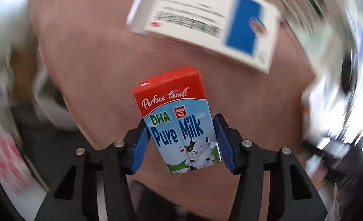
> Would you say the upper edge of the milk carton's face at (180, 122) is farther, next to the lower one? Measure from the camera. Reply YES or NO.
NO
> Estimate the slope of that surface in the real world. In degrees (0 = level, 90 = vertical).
7°.
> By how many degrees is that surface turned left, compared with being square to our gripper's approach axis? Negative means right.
-2
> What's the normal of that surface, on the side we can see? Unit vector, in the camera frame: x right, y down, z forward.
x=0.04, y=0.34, z=-0.94
